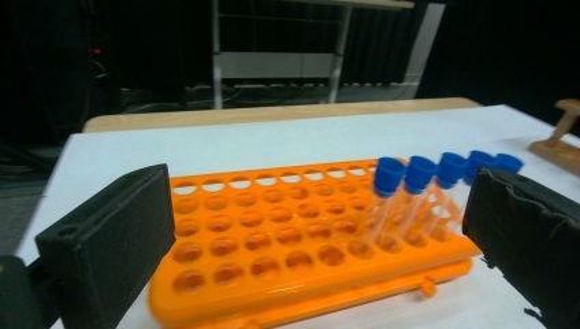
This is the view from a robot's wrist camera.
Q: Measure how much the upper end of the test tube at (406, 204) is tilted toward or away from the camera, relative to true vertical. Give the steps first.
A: Ends: upper (425, 158); lower (387, 250)
Axis, lower to upper (right, down, forward): x=0.02, y=-0.77, z=-0.64
Up: x=0.10, y=-0.83, z=-0.54
Result: 8° toward
